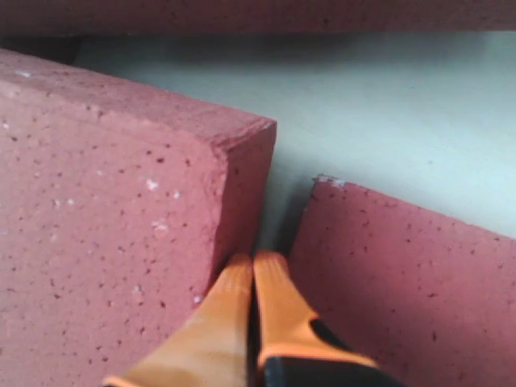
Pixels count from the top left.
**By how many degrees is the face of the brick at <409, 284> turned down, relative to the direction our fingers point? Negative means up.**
-26

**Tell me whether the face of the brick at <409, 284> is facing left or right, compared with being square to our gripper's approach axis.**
left

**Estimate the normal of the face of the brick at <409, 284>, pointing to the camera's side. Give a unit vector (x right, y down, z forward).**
x=-0.14, y=-0.06, z=-0.99

